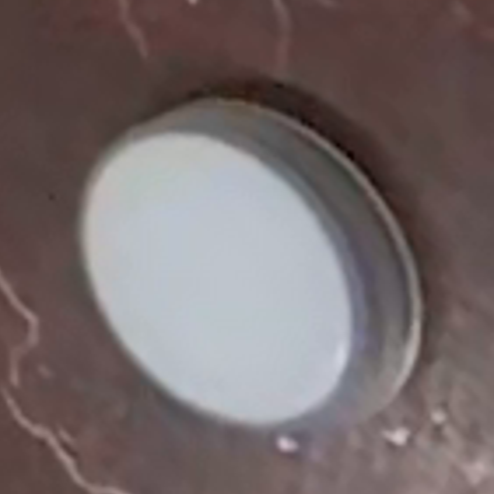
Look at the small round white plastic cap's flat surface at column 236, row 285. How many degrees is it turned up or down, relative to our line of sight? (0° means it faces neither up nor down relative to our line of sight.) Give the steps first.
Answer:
Normal (right, down, forward): x=-0.48, y=0.19, z=-0.85
Result: 13° down
